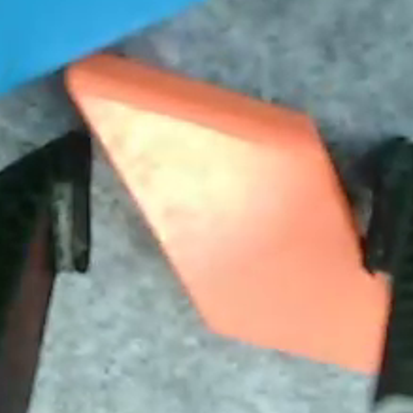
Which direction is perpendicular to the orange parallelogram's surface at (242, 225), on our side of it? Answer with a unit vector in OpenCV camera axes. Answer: [0.03, 0.63, -0.77]
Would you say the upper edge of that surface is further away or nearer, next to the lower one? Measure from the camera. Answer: Nearer
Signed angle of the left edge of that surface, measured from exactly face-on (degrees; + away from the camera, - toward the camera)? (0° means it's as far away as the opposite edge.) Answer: -5
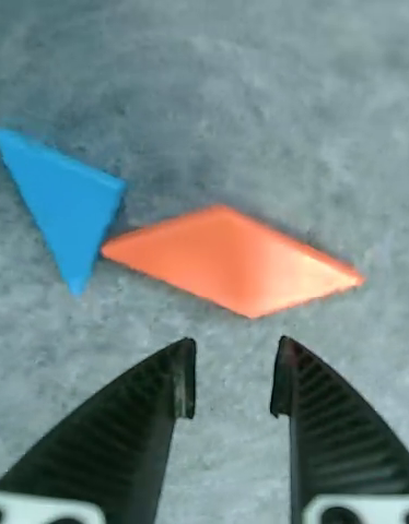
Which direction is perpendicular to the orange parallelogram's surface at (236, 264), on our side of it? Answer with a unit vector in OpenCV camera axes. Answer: [0.01, 0.35, -0.94]
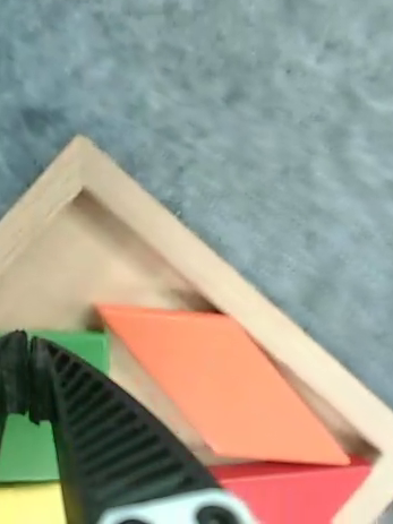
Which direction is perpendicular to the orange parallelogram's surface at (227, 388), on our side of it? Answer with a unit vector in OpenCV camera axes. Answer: [0.33, 0.02, -0.94]
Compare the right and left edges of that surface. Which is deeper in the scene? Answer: The right edge
